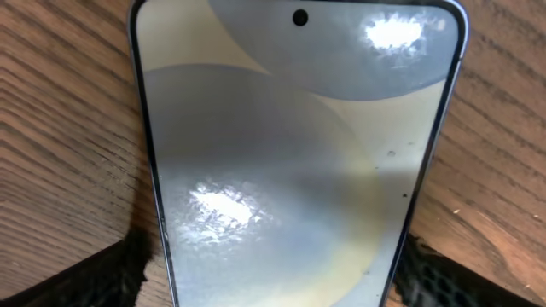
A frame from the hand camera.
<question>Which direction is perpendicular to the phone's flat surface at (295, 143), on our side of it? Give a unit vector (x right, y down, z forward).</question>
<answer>x=0.00, y=0.41, z=-0.91</answer>
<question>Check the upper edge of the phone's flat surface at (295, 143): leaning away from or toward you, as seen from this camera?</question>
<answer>toward</answer>
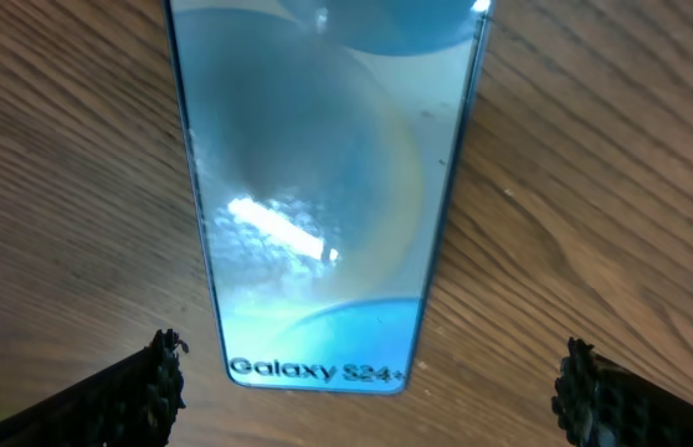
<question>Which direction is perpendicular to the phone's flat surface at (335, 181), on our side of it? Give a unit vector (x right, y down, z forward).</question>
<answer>x=-0.05, y=0.54, z=-0.84</answer>
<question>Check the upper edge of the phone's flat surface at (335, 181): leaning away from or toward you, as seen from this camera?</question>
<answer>toward</answer>
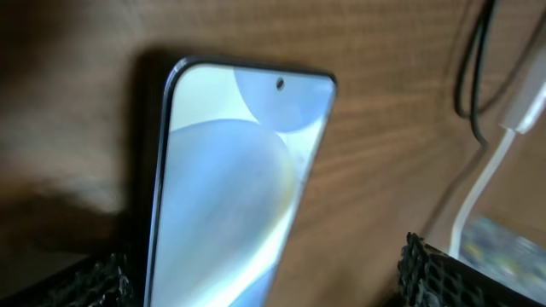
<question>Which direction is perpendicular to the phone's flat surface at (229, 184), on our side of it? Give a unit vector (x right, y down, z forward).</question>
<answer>x=0.65, y=0.41, z=-0.64</answer>
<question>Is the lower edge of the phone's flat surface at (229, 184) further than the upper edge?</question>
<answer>yes</answer>
